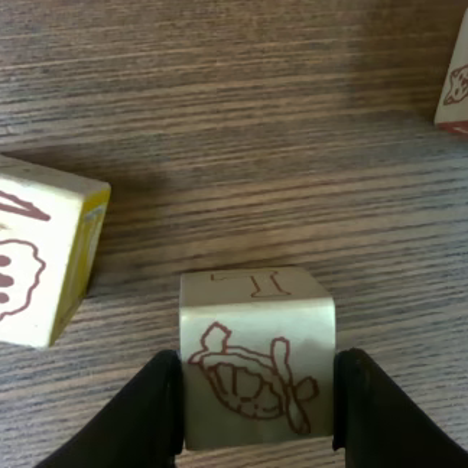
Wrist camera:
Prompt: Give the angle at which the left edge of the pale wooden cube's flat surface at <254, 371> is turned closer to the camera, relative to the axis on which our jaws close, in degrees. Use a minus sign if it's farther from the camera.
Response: 7

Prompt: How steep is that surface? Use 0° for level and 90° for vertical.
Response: 4 degrees

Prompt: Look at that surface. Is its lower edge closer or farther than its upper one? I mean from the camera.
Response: Farther

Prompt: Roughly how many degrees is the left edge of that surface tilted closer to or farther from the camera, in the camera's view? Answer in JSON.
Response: {"direction": "closer", "degrees": 6}

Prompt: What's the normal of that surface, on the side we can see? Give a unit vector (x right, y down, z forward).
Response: (0.05, 0.10, -0.99)

